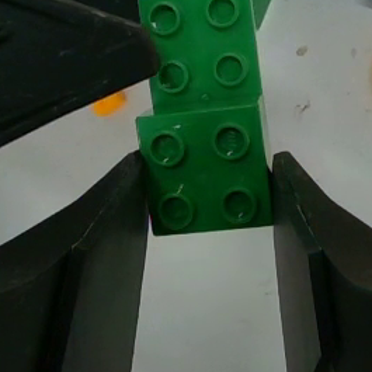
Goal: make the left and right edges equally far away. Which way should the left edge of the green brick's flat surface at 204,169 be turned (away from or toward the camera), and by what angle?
turn it toward the camera by 7 degrees
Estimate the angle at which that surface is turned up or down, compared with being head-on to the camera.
down by 14 degrees
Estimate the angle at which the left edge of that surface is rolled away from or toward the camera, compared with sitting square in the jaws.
away by 4 degrees
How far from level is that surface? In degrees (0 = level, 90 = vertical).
25 degrees
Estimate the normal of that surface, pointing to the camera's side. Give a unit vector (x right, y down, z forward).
(-0.15, 0.26, -0.95)
